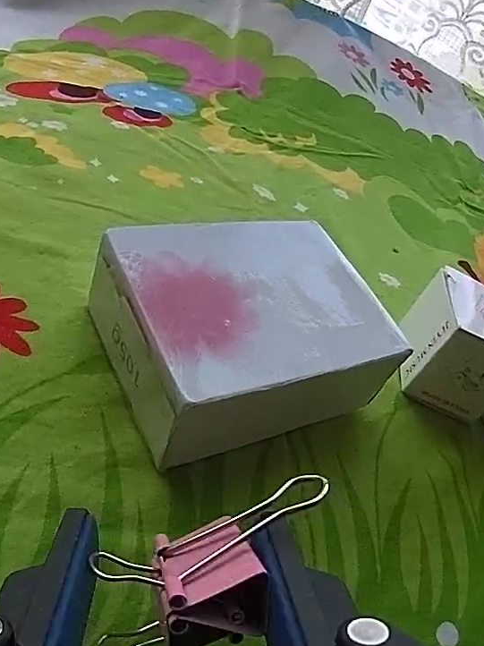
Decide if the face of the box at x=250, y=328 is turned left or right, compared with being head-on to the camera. right
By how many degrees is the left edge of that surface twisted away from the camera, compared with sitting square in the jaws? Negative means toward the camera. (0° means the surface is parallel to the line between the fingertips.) -15
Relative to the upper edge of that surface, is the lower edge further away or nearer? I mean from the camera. nearer
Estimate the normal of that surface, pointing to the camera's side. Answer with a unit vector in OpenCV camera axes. (0.36, -0.63, -0.69)
